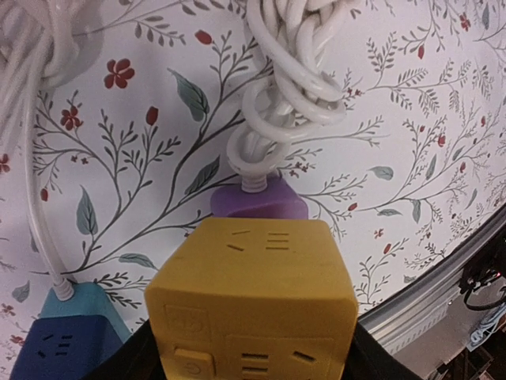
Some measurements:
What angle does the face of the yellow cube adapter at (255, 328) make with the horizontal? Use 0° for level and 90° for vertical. 23°
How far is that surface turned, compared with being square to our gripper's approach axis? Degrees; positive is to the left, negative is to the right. 6
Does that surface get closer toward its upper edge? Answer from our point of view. Yes
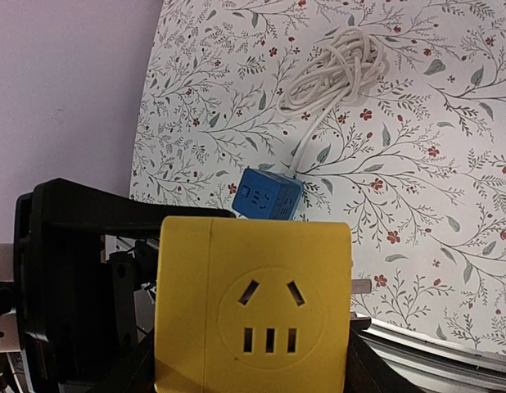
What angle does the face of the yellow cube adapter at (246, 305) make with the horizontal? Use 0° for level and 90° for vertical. 41°
